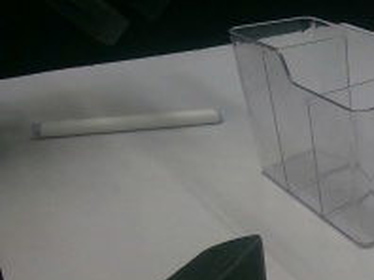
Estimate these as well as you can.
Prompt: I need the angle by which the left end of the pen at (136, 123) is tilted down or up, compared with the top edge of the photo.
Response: down by 4 deg

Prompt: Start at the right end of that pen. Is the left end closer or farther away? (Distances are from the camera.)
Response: farther away

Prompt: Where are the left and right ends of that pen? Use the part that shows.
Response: (31, 131) and (221, 116)

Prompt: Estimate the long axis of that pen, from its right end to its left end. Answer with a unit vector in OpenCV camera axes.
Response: x=-0.97, y=0.14, z=0.21

